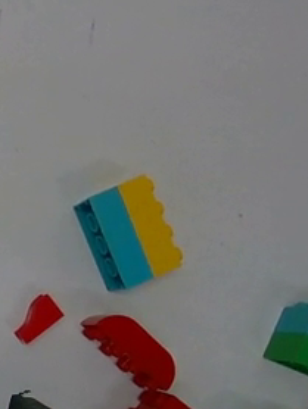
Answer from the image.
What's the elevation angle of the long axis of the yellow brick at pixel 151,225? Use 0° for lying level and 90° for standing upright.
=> 0 degrees.
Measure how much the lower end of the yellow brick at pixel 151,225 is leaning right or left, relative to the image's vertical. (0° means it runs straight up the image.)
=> Right by 21 degrees.
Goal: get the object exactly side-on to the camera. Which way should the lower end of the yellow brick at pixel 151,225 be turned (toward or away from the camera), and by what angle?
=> Turn it toward the camera by 2 degrees.
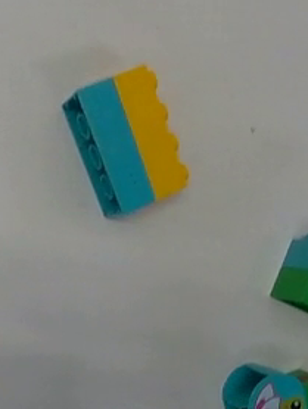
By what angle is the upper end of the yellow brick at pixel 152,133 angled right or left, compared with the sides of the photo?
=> Left by 20 degrees.
